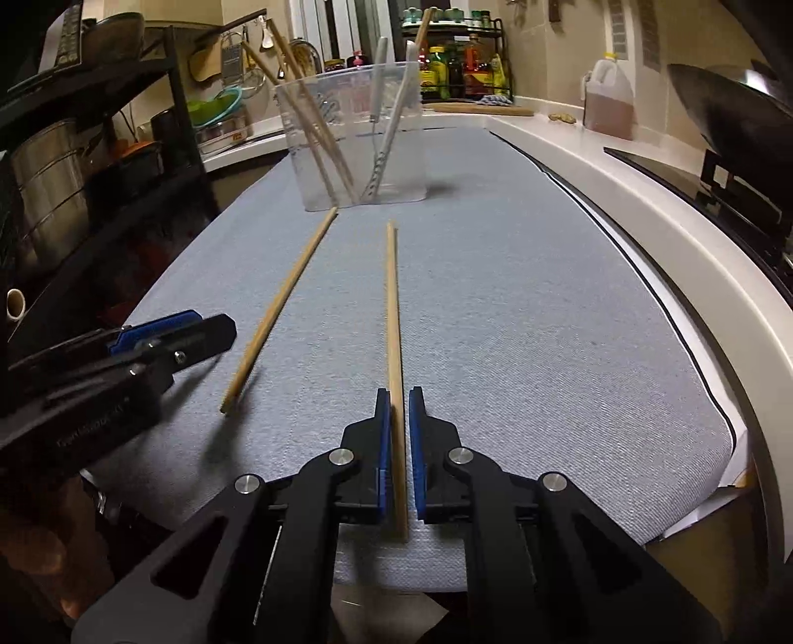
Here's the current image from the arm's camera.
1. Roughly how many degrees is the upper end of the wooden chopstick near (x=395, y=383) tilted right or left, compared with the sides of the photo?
2 deg left
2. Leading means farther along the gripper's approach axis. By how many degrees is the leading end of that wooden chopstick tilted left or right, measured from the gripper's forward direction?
2 deg left
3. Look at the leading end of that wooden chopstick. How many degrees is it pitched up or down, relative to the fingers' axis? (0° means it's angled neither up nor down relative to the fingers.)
28 deg up
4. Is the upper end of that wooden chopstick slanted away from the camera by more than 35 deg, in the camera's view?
yes
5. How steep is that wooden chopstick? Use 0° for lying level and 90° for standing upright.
1 deg
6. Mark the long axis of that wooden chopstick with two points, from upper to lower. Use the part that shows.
(x=389, y=222) and (x=402, y=541)
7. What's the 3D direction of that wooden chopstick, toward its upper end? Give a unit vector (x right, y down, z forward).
x=-0.03, y=-0.67, z=0.74
